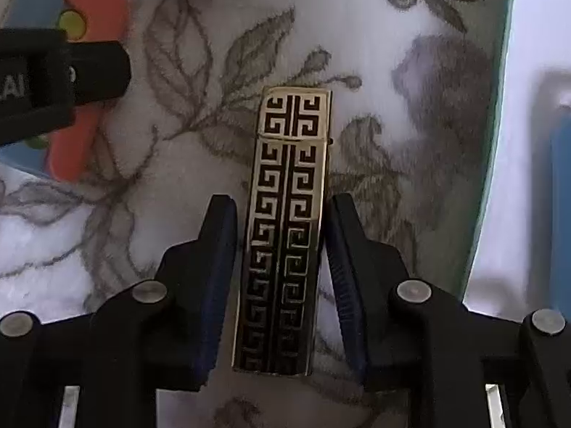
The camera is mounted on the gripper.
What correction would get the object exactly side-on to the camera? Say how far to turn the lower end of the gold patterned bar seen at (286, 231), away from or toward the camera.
turn it away from the camera by 6 degrees

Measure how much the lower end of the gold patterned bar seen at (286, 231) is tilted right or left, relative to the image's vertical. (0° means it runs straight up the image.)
left by 6 degrees

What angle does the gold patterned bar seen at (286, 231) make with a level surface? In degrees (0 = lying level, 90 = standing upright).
3 degrees

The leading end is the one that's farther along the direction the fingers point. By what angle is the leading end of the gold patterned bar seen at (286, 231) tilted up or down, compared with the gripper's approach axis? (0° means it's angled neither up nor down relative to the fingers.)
up by 52 degrees

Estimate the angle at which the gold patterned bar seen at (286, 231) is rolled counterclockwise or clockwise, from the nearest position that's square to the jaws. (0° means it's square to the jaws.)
clockwise by 8 degrees

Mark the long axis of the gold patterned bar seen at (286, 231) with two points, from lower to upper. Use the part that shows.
(269, 374) and (301, 87)

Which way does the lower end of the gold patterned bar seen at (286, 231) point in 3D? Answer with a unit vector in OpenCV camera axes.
x=-0.11, y=0.98, z=-0.14

